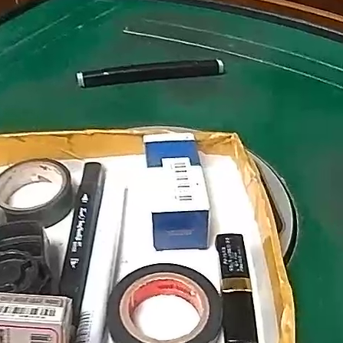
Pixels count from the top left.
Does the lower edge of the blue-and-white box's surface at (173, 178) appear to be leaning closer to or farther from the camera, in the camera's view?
closer to the camera
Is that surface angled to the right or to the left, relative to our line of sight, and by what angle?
2 deg to the left
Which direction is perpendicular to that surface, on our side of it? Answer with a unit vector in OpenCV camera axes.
x=-0.03, y=-0.78, z=-0.63
